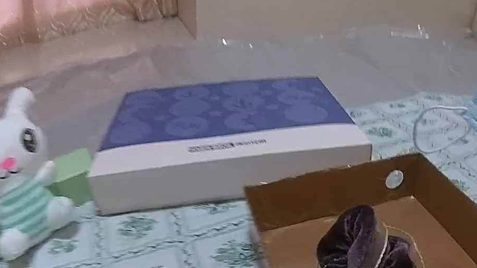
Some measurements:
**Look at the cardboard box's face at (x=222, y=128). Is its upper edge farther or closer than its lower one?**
Farther.

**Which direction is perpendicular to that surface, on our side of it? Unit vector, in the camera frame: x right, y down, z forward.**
x=-0.06, y=-0.89, z=-0.46

